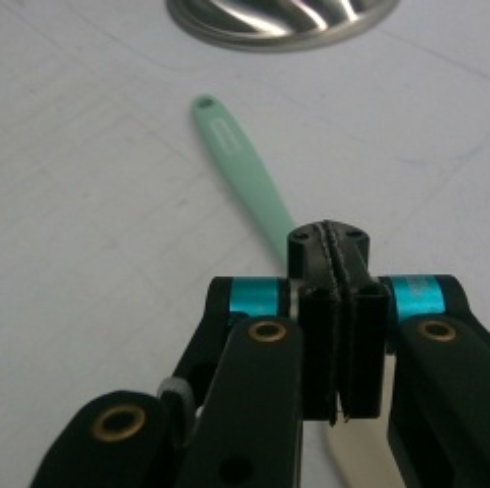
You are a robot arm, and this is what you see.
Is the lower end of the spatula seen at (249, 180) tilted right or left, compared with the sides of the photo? right
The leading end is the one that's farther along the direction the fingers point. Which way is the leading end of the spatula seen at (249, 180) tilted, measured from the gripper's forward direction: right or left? left
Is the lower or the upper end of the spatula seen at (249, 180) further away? upper
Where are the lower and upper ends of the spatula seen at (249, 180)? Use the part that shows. (295, 260) and (199, 96)
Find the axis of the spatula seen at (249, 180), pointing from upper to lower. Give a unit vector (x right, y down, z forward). x=0.40, y=0.76, z=-0.52
